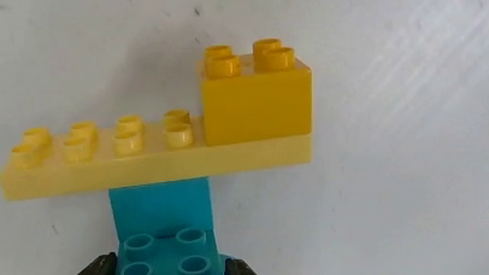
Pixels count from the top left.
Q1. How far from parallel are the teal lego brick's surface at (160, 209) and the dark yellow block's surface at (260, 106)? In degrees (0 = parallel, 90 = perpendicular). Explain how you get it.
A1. Normal (right, down, forward): [0.17, 0.13, -0.98]
Other normal: [0.15, 0.32, -0.94]
Result: 11 degrees

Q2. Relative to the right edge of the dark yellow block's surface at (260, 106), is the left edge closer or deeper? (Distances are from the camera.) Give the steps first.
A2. Normal (right, down, forward): [0.15, 0.32, -0.94]
Result: closer

